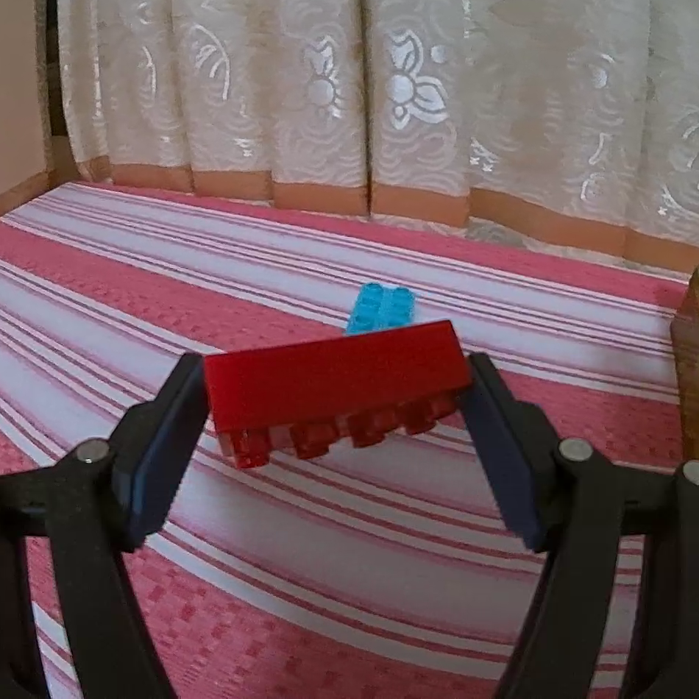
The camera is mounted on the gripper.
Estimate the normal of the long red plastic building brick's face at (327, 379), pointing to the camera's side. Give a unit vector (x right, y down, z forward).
x=0.14, y=-0.45, z=-0.88

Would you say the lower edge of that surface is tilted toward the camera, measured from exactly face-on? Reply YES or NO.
YES

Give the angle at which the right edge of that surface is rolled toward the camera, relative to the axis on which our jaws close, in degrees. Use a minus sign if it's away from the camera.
-5

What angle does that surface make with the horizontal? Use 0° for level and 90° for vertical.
23°

